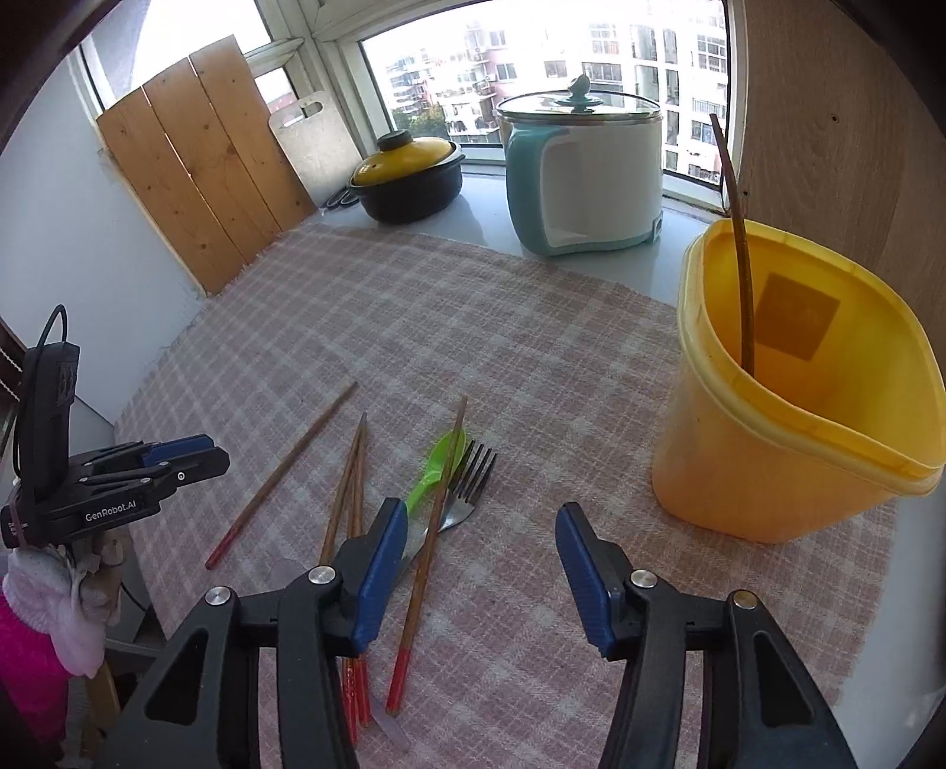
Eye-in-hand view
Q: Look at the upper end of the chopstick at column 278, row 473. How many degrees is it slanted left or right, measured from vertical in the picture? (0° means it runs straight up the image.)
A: Right by 38 degrees
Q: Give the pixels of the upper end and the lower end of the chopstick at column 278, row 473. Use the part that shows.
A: column 356, row 382 and column 207, row 569
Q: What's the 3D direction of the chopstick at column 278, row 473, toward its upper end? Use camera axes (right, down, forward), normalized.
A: (0.60, -0.71, 0.36)
